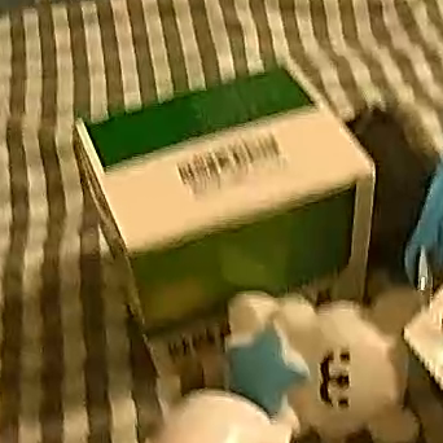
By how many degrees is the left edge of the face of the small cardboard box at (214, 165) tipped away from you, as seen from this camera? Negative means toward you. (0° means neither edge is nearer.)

6

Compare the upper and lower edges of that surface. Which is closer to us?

Lower.

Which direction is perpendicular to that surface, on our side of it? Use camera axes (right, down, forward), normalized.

[-0.07, -0.68, -0.73]

